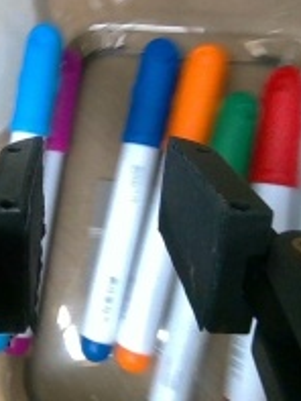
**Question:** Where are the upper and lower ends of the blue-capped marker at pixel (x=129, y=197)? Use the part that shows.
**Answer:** (x=166, y=39) and (x=90, y=360)

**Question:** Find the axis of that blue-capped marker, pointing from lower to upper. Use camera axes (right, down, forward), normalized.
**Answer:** x=0.23, y=-0.97, z=0.02

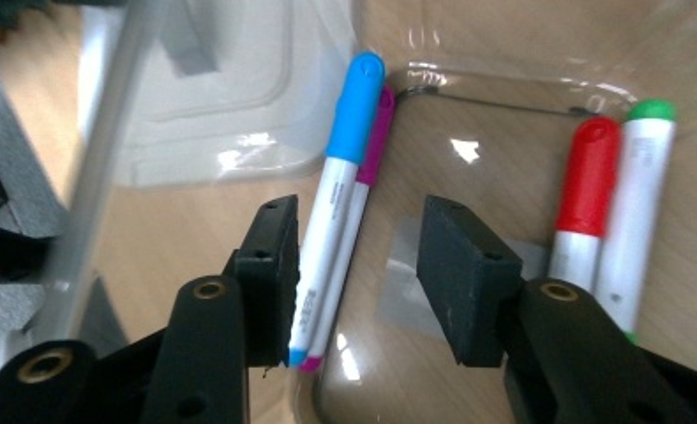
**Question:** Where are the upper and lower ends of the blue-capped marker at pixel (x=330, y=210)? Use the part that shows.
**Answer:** (x=369, y=52) and (x=292, y=367)

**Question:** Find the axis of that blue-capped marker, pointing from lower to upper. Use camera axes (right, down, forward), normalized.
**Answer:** x=0.24, y=-0.97, z=-0.03

